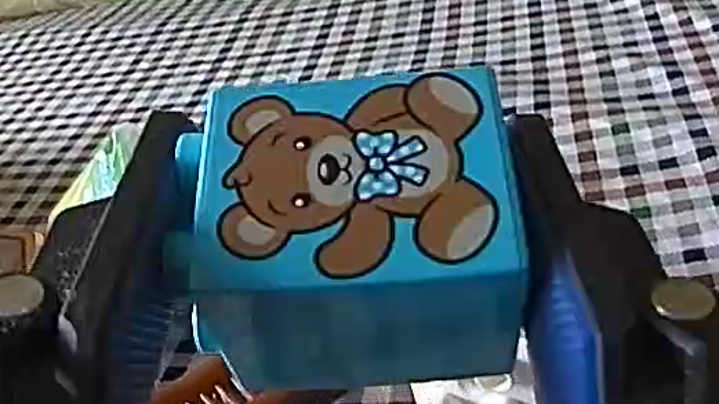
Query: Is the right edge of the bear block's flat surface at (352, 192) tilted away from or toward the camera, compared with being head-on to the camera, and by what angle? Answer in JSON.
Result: {"direction": "toward", "degrees": 6}
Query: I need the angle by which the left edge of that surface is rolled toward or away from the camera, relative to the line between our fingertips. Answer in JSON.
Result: {"direction": "away", "degrees": 5}
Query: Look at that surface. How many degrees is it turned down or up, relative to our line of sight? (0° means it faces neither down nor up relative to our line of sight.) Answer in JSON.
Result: {"direction": "up", "degrees": 34}
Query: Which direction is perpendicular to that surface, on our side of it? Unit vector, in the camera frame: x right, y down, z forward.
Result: [-0.07, -0.54, -0.84]
